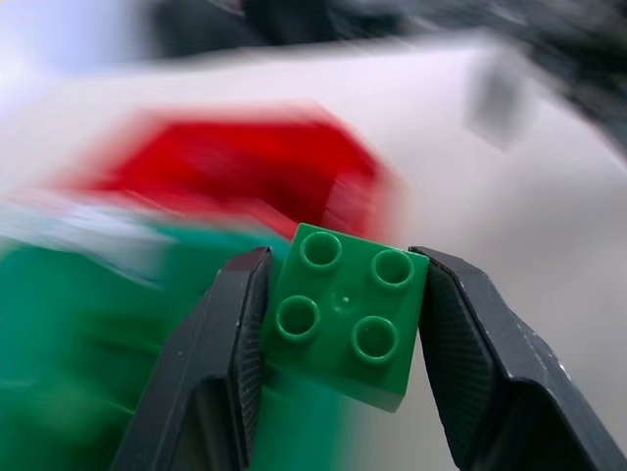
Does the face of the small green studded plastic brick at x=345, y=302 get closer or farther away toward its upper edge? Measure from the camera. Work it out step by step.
Normal (right, down, forward): x=-0.07, y=-0.40, z=-0.92
Result: Farther away
